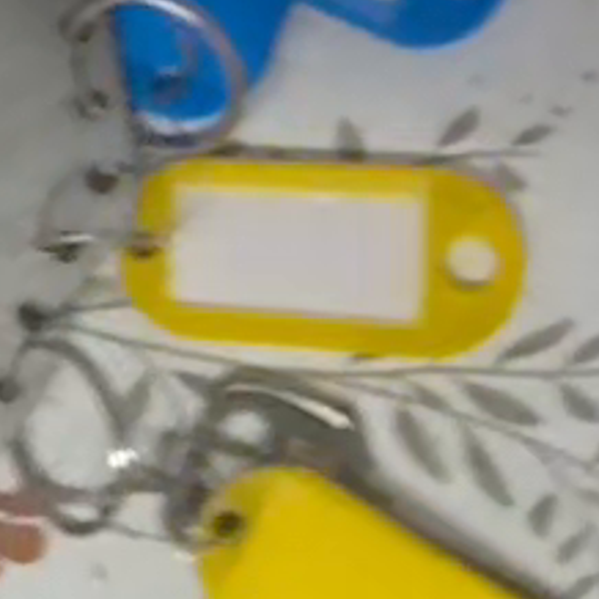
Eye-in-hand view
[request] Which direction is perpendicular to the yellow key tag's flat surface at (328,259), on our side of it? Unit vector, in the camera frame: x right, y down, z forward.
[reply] (-0.12, 0.01, -0.99)
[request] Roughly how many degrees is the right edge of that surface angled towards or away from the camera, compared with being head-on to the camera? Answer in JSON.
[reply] {"direction": "towards", "degrees": 6}
